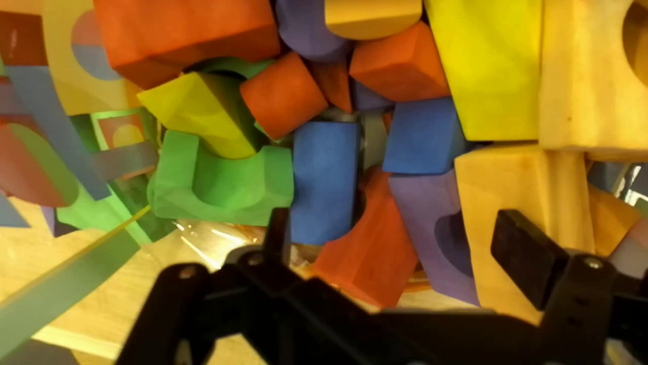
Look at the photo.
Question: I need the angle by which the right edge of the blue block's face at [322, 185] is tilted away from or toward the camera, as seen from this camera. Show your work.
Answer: Normal (right, down, forward): (-0.29, 0.13, -0.95)
Result: 17 degrees toward

